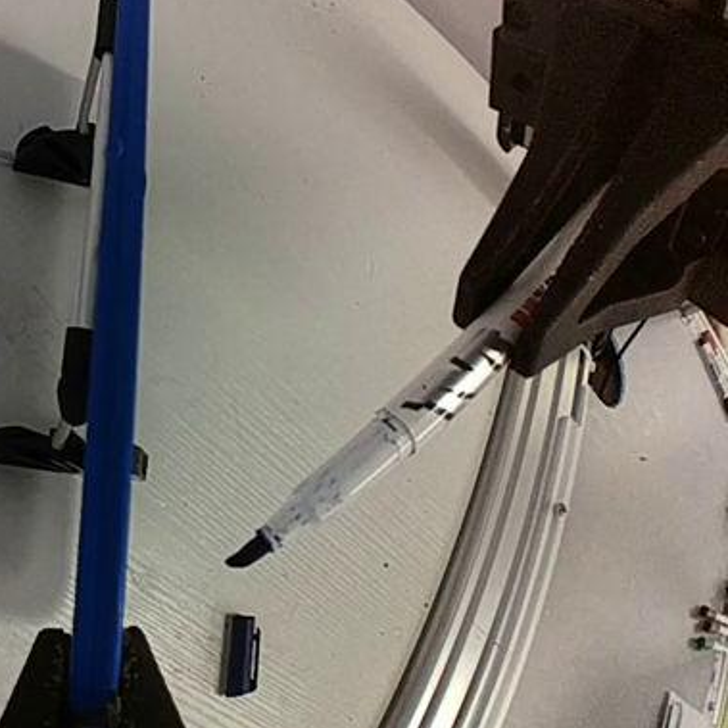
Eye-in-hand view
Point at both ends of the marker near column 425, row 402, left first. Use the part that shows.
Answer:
column 233, row 571 and column 597, row 211
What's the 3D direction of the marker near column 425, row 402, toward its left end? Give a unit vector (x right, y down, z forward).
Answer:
x=-0.69, y=0.60, z=-0.39
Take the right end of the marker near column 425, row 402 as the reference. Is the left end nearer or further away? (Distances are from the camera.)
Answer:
nearer
